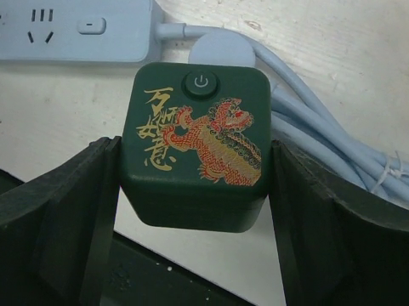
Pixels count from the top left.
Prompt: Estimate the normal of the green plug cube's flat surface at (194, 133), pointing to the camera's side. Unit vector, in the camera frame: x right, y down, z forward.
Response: [-0.01, -0.43, -0.90]

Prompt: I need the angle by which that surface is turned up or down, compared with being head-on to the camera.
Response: Up by 29°.

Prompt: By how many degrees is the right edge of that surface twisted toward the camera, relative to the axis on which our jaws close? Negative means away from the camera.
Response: 1

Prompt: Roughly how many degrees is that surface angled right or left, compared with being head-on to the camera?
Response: Left by 2°.

